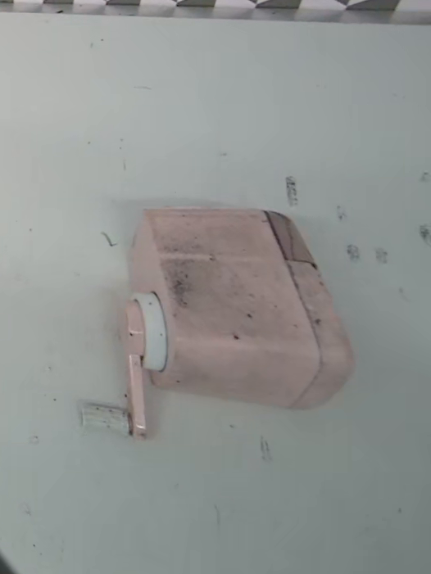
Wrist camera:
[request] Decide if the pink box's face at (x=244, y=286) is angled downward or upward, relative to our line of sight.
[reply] Upward.
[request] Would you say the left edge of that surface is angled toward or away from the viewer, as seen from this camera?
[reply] Toward the viewer.
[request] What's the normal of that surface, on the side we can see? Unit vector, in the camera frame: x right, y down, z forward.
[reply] [0.22, -0.51, -0.83]
